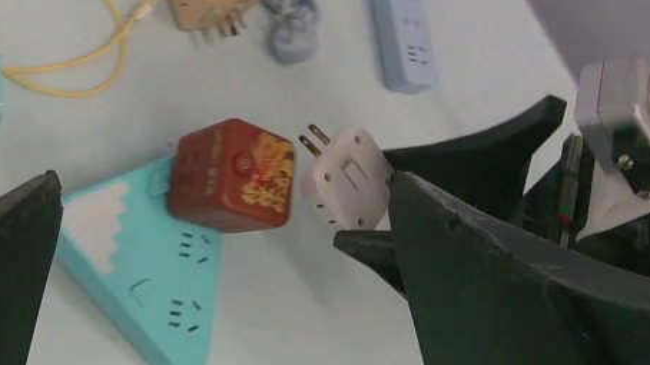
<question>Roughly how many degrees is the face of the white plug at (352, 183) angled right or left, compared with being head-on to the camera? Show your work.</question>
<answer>Normal (right, down, forward): x=0.65, y=-0.20, z=-0.74
Result: 44 degrees right.</answer>
